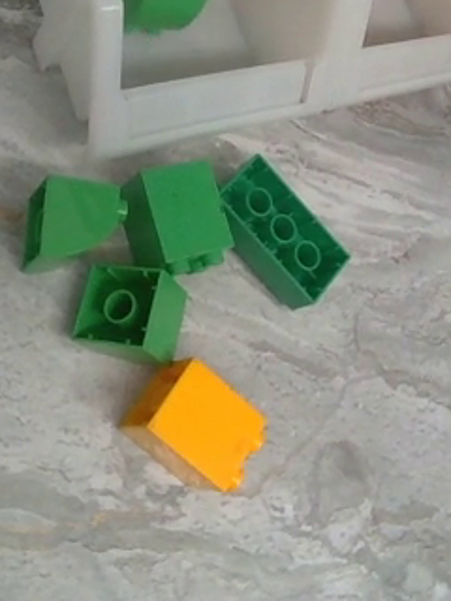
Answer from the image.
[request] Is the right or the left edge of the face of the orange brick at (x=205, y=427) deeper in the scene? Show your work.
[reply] Normal (right, down, forward): x=0.46, y=-0.14, z=-0.88
Result: the right edge
